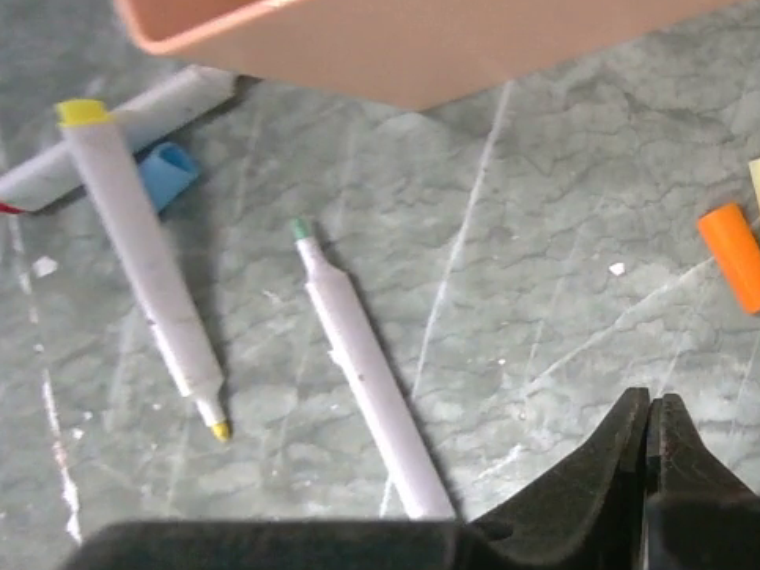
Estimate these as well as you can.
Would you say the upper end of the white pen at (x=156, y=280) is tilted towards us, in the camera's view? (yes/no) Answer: yes
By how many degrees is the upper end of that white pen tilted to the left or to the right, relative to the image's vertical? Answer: left by 23 degrees
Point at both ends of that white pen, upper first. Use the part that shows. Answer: (x=78, y=99) and (x=224, y=440)
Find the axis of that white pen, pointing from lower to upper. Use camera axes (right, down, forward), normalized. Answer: (-0.26, -0.94, -0.21)
